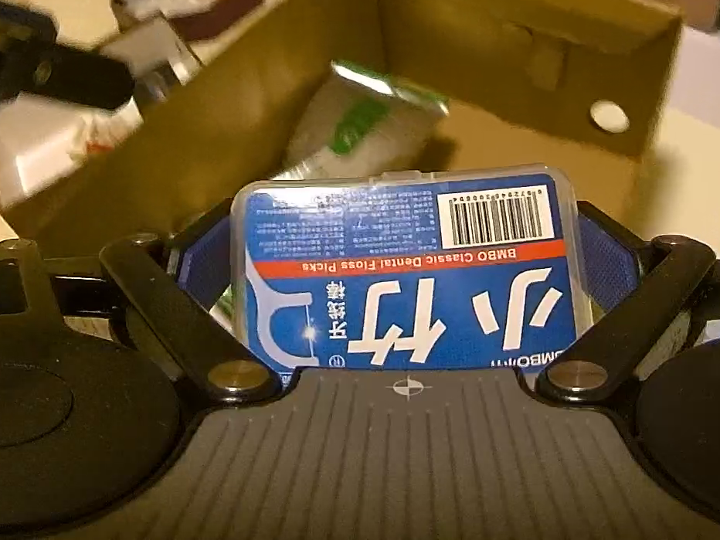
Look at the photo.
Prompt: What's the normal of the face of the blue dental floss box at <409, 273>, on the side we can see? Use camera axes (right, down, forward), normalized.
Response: x=-0.07, y=-0.18, z=-0.98

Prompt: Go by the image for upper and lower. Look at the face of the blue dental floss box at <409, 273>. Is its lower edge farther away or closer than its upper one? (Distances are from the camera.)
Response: closer

